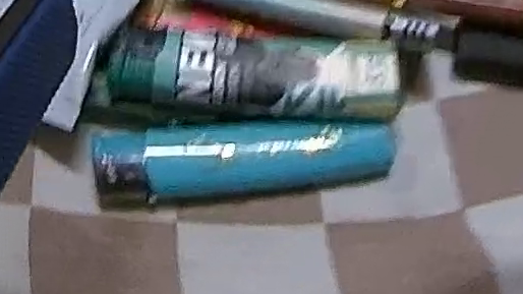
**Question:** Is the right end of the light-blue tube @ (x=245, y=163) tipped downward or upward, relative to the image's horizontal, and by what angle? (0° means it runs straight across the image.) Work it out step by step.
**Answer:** Ends: right (x=398, y=145); left (x=91, y=168)
Result: Up by 4°.

